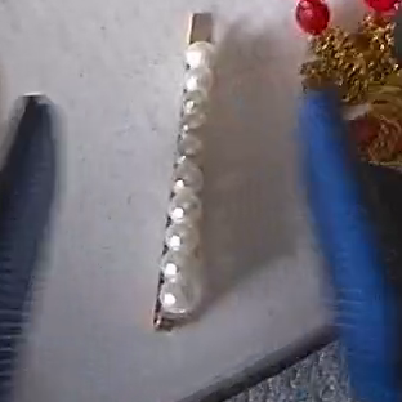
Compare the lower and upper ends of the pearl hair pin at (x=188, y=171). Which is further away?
upper
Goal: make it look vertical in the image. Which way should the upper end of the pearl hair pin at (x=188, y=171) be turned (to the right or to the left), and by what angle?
turn it 5° left
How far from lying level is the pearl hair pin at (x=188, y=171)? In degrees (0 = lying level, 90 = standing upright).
5°
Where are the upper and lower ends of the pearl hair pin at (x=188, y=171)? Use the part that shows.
(x=202, y=13) and (x=174, y=329)
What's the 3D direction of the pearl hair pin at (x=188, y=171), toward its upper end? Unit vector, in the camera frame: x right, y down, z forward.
x=0.06, y=-0.87, z=0.49
